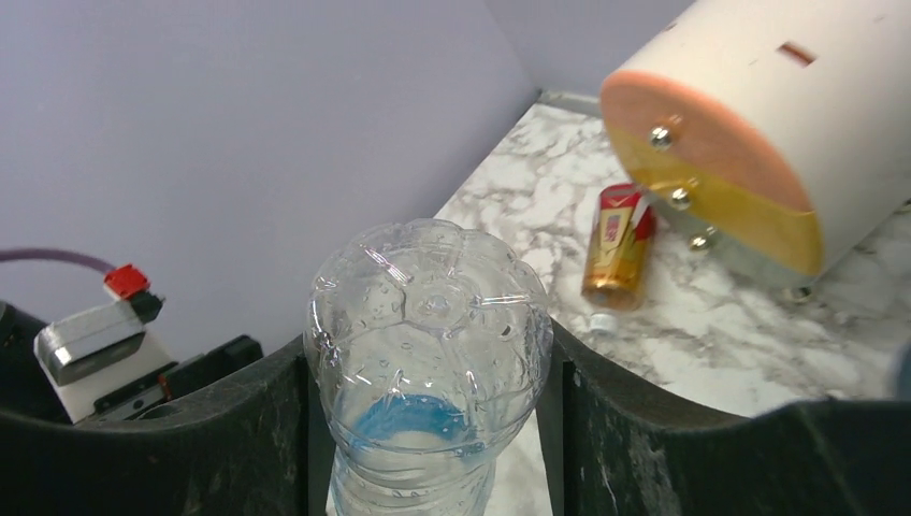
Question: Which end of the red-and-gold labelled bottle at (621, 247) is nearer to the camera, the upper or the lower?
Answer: the lower end

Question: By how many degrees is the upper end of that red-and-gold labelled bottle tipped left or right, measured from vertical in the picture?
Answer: 8 degrees right

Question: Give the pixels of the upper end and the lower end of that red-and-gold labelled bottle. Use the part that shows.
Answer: (629, 184) and (612, 309)

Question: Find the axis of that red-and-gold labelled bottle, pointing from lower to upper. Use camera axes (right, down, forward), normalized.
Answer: [0.25, -0.89, 0.38]

